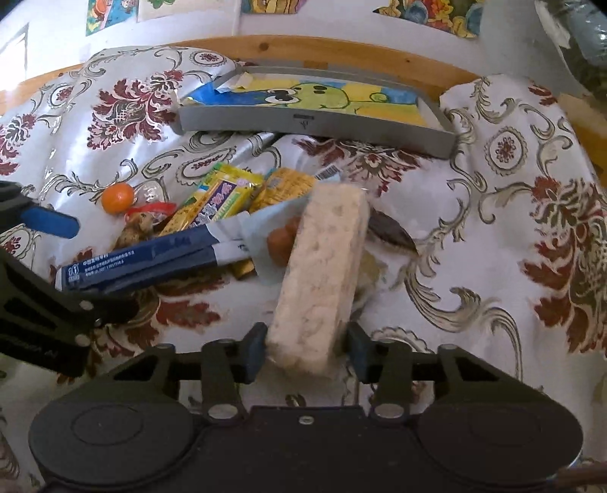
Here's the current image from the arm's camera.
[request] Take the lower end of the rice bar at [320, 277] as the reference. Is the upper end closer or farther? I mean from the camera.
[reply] farther
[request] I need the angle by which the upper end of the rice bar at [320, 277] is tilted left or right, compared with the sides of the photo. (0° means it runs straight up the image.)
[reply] 16 degrees right
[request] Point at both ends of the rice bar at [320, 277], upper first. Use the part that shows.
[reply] [346, 183] and [292, 371]
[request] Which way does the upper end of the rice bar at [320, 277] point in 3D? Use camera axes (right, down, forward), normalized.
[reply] (0.28, -0.83, 0.49)
